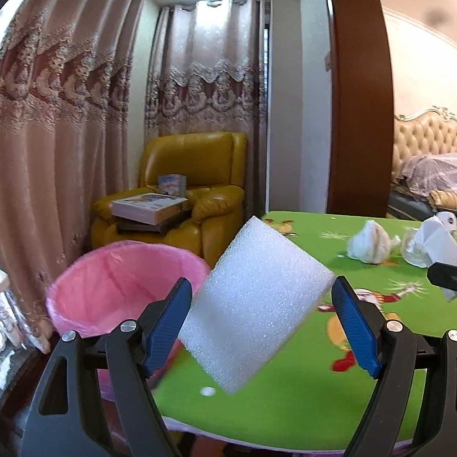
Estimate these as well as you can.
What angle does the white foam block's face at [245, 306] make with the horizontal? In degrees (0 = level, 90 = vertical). 52 degrees
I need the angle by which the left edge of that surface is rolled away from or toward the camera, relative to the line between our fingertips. away from the camera by 18 degrees
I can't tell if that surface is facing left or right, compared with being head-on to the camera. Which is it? left
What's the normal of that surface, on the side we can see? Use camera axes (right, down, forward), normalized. [-0.43, -0.31, -0.85]
